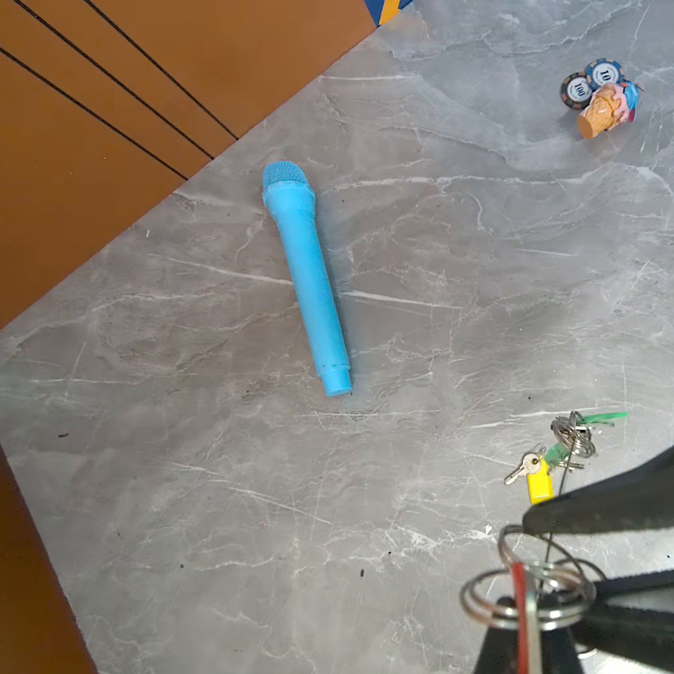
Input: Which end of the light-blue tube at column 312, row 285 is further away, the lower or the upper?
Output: the upper end
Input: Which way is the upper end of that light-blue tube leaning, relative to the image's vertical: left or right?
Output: left
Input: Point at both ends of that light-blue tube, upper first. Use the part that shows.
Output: column 282, row 161 and column 339, row 395
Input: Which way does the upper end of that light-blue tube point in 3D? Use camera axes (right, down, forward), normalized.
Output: (-0.21, -0.93, 0.29)
